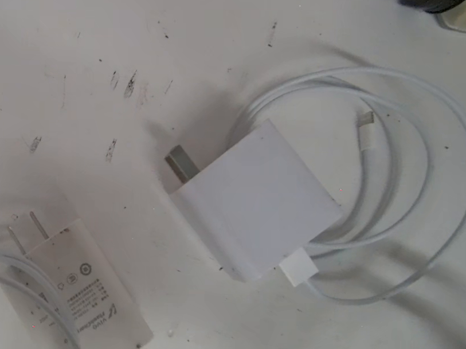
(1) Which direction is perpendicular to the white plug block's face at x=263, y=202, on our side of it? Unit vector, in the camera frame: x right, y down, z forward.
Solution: (0.31, -0.18, -0.93)
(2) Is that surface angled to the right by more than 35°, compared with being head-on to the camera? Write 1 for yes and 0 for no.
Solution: 0
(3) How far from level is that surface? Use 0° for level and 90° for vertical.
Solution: 13°
